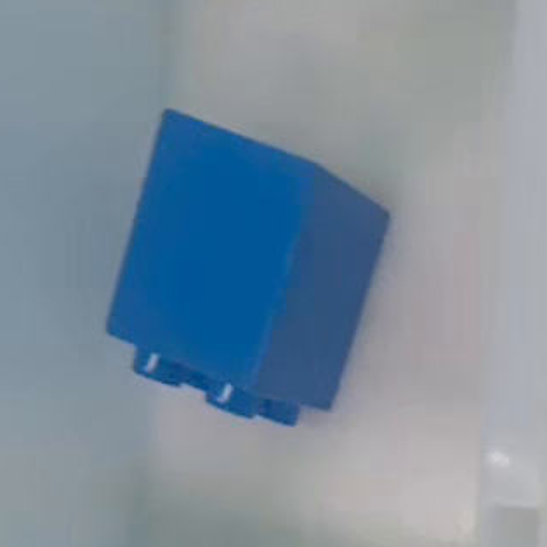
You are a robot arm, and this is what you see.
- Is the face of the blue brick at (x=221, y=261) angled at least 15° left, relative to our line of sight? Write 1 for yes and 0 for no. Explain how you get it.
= Normal (right, down, forward): [-0.45, -0.19, -0.87]
Result: 1
